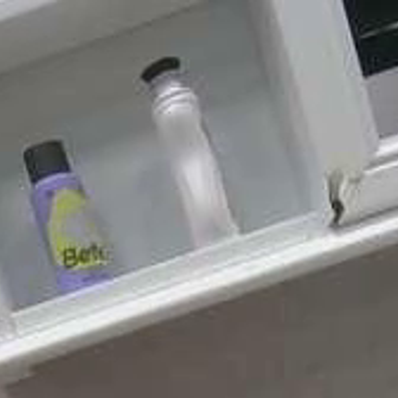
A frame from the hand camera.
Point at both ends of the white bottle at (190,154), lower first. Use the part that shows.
(218,242) and (159,60)
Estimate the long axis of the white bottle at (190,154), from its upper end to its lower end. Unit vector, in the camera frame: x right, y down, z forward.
(0.32, 0.91, -0.28)
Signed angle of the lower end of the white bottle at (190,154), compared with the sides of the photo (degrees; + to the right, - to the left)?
18
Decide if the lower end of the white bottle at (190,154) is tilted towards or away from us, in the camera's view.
Towards.
